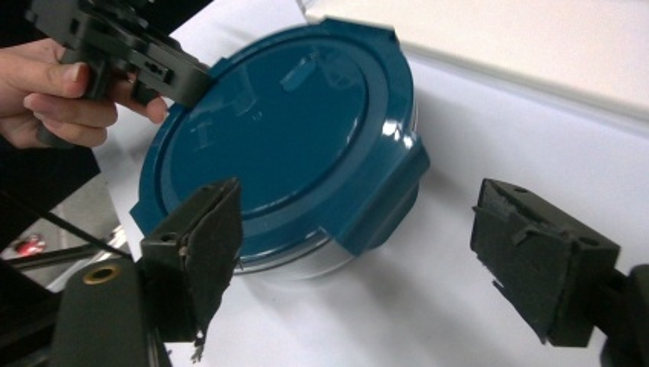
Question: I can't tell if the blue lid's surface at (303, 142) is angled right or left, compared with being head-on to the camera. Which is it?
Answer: Left.

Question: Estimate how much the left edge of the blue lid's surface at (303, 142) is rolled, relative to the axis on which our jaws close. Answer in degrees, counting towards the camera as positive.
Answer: -24

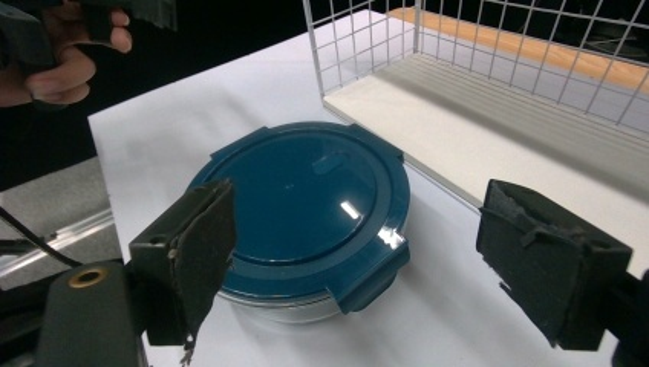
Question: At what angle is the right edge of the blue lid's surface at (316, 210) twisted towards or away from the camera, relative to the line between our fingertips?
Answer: Towards the camera by 9°.

